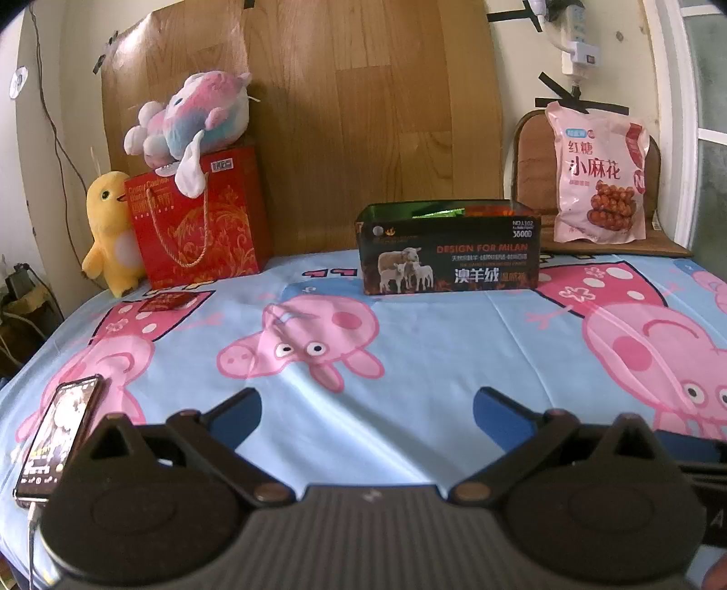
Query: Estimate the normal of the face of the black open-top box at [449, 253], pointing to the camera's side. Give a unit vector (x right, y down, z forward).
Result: (-0.13, 0.41, -0.90)
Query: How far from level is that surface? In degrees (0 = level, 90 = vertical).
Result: 87 degrees.
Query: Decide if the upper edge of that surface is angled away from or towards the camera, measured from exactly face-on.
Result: Towards the camera.
